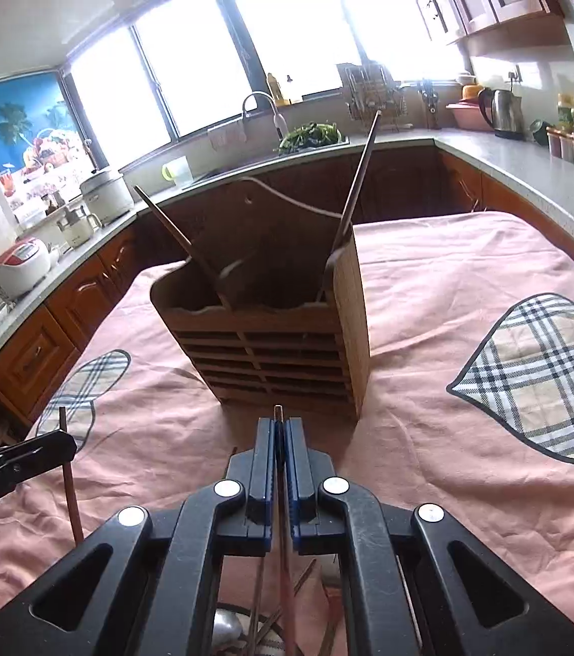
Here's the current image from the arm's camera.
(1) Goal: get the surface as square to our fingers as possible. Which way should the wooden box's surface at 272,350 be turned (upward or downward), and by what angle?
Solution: turn it 33 deg up
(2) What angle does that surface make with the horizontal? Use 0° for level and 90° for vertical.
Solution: 90 deg
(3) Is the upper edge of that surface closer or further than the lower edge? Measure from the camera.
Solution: closer
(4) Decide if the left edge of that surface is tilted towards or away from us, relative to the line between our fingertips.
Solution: away
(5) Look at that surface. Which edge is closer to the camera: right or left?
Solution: right
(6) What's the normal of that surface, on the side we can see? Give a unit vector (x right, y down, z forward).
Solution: x=-0.32, y=0.66, z=-0.68
